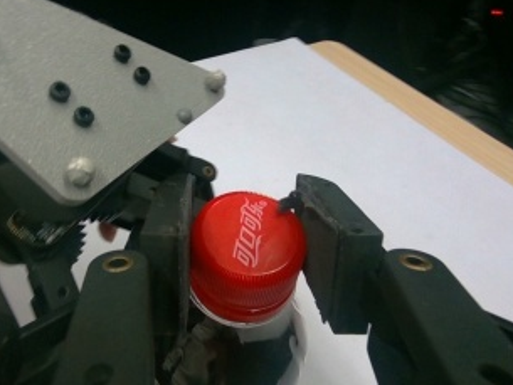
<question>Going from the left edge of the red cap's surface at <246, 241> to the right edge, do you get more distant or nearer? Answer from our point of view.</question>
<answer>more distant</answer>
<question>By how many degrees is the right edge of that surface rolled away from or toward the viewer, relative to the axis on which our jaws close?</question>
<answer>10° away from the viewer</answer>
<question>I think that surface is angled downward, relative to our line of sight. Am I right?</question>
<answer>no</answer>
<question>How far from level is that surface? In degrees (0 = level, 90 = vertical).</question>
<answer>9°</answer>
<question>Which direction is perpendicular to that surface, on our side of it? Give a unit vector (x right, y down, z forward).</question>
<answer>[0.27, -0.68, -0.68]</answer>
